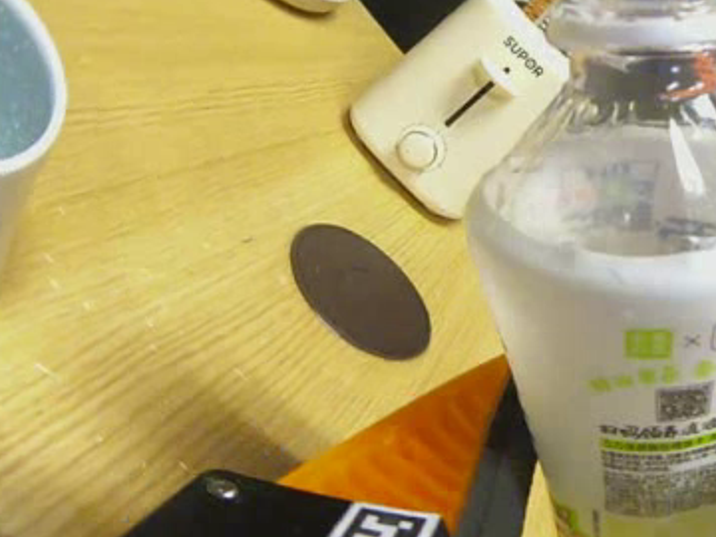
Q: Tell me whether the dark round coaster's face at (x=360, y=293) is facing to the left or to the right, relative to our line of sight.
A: Right.
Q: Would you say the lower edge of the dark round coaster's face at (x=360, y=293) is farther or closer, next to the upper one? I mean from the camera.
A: Closer.
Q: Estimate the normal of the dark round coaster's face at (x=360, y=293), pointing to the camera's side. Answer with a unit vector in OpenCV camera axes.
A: x=0.59, y=-0.53, z=-0.61
